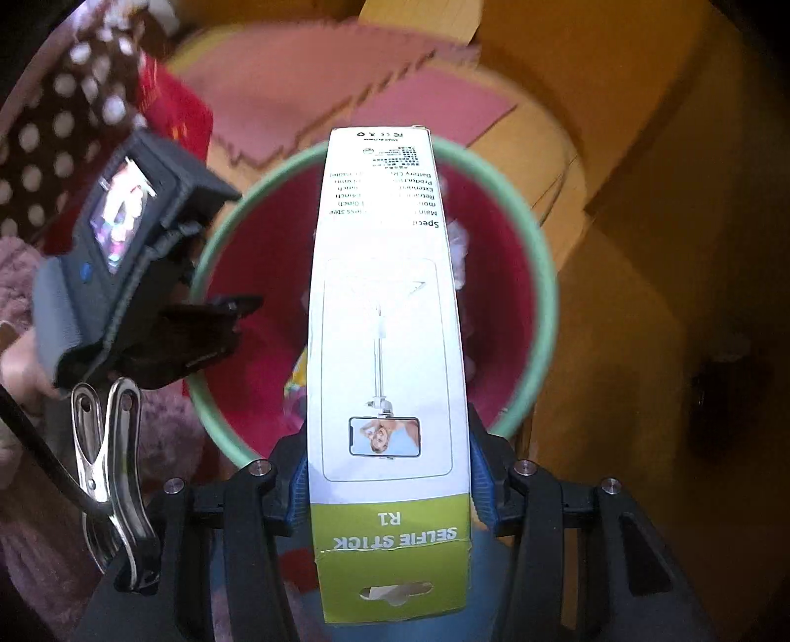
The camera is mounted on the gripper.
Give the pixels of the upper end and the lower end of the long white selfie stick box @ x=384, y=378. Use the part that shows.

x=383, y=126 and x=390, y=626

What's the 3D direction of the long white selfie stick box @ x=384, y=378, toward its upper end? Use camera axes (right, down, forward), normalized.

(-0.02, -0.94, 0.34)

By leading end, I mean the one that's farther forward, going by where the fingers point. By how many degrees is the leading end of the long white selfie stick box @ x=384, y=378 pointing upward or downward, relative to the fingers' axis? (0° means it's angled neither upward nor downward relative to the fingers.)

upward by 57 degrees

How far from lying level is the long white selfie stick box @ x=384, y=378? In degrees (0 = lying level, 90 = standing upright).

7 degrees

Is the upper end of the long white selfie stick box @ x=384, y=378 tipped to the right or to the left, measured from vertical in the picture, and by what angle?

to the left by 1 degree

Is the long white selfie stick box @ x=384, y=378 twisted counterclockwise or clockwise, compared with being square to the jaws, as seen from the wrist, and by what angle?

counterclockwise by 2 degrees

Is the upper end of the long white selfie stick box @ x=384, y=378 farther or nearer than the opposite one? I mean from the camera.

farther

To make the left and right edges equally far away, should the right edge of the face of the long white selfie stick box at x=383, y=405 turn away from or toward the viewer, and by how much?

turn it toward the viewer by 2 degrees

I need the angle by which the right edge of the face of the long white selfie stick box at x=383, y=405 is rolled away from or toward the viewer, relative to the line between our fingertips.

away from the viewer by 4 degrees

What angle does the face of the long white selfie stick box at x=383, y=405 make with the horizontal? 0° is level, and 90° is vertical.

12 degrees

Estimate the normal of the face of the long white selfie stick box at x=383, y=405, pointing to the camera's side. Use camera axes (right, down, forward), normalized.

(0.07, -0.34, -0.94)

